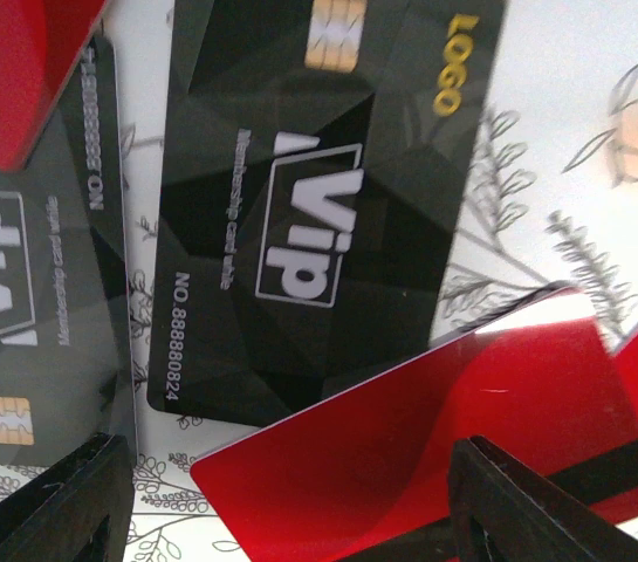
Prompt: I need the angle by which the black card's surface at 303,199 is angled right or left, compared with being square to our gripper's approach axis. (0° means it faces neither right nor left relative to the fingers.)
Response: left by 2°

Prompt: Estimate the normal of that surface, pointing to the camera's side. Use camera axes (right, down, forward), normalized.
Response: (0.02, 0.27, -0.96)

